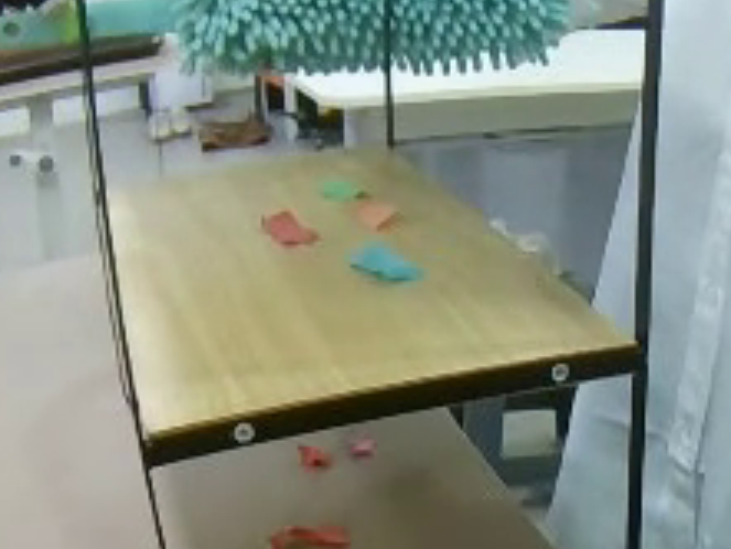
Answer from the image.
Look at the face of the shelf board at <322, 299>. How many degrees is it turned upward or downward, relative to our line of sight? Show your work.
Normal (right, down, forward): x=-0.06, y=-0.94, z=-0.33
Result: up by 69 degrees

